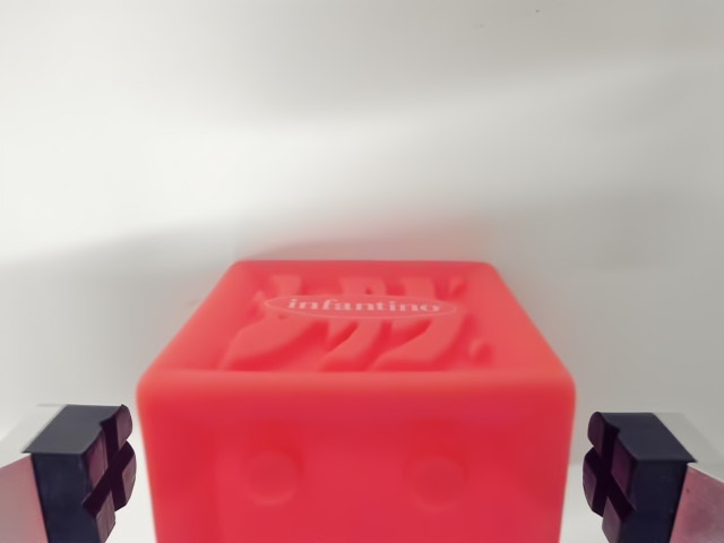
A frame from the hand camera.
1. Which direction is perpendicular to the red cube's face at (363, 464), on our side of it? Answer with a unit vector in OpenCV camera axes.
[-0.01, 0.25, -0.97]
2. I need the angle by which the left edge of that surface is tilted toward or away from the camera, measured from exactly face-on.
0°
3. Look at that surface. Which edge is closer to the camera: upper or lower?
upper
